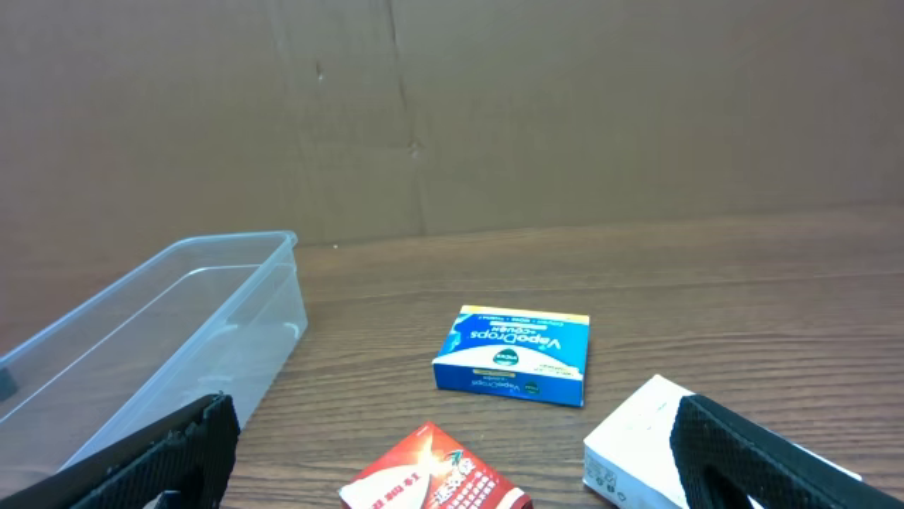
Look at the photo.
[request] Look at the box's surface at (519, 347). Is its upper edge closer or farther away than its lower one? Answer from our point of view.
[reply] Farther away.
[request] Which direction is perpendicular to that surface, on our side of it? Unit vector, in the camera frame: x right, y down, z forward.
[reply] [-0.11, -0.90, -0.43]
